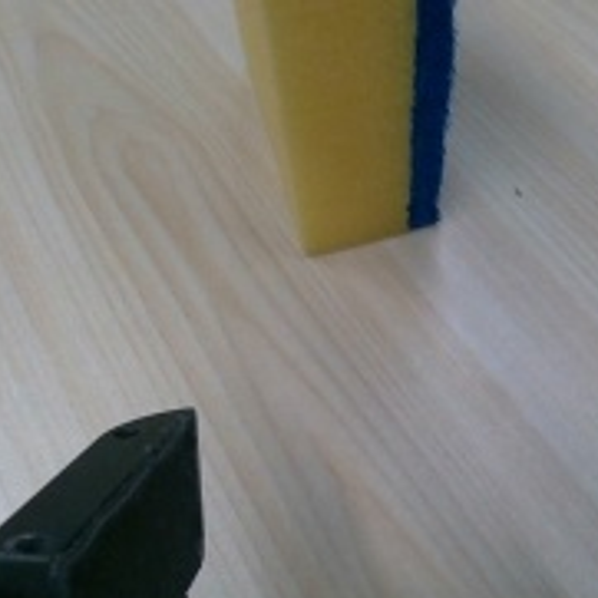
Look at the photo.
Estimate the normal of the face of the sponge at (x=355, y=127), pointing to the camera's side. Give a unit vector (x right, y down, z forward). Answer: (0.21, 0.80, -0.56)
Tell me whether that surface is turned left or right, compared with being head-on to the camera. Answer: right
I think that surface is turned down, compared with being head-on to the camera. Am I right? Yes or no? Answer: yes
